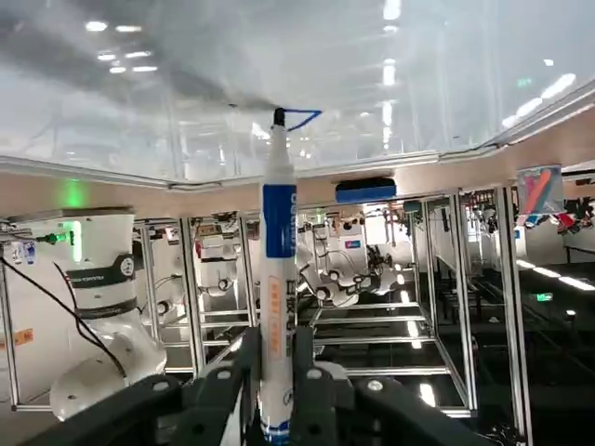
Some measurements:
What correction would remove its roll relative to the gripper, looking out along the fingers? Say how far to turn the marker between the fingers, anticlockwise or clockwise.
turn it anticlockwise by 1°
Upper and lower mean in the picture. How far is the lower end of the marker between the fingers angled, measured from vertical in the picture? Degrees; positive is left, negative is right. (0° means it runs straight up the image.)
0
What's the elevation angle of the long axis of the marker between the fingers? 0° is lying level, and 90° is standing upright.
83°
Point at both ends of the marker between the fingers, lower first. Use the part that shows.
column 278, row 444 and column 279, row 109
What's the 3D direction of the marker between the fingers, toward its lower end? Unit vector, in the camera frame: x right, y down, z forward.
(-0.01, 1.00, 0.06)
